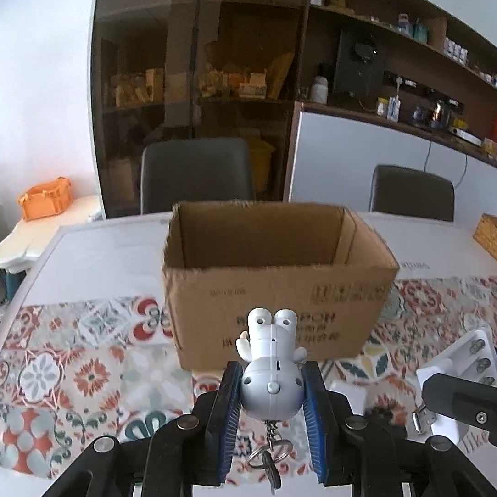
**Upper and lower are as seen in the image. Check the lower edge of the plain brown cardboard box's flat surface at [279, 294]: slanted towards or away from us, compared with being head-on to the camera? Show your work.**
Normal (right, down, forward): x=0.09, y=0.54, z=-0.83
Result: away

